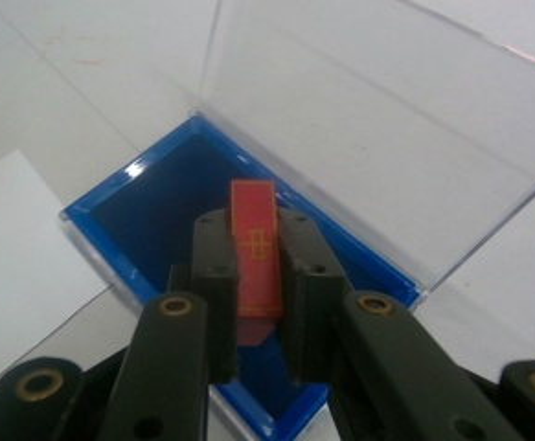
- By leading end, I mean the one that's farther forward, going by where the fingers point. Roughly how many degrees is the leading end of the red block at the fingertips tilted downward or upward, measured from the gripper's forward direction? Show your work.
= Ends: upper (252, 180); lower (262, 344)
Axis, lower to upper (right, down, forward): x=-0.07, y=-0.90, z=0.44
Fingers: x=-0.13, y=-0.31, z=0.94
Result: upward by 46°
